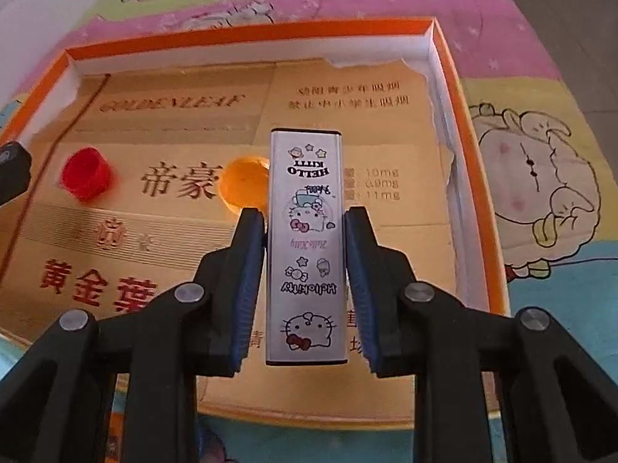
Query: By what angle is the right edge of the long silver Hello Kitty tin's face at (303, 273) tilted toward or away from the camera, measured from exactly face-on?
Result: 3 degrees away from the camera.
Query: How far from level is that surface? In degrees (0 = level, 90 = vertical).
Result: 18 degrees.
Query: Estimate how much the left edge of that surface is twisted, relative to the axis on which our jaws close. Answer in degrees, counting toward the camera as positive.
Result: 3
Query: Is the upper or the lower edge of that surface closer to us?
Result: The lower edge.
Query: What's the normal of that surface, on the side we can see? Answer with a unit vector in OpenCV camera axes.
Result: (0.07, -0.25, -0.97)
